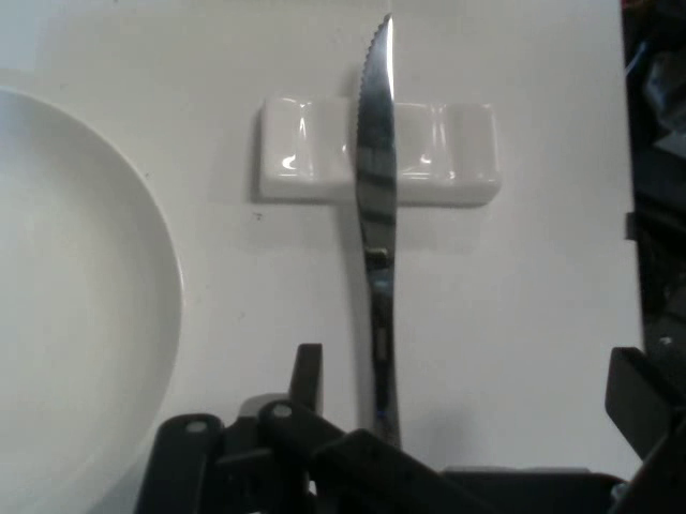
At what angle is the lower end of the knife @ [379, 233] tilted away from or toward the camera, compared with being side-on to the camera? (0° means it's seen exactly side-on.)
Toward the camera by 5 deg.
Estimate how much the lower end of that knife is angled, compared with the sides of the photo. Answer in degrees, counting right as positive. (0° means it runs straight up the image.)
2
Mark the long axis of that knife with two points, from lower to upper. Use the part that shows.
[385, 447] and [373, 15]
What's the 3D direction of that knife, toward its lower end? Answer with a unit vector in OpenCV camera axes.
x=0.03, y=1.00, z=-0.04
